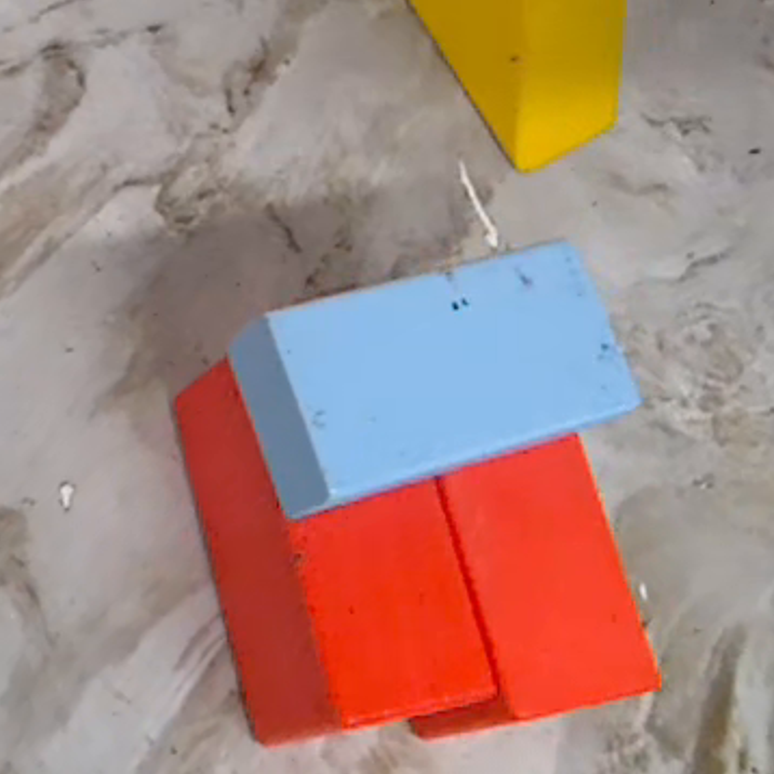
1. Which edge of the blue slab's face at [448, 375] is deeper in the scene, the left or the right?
Right
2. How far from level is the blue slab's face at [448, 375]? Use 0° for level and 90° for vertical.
1°
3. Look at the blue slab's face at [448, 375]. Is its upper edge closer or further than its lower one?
Further
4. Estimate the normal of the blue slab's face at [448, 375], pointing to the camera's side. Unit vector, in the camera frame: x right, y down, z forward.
(0.50, -0.30, -0.81)
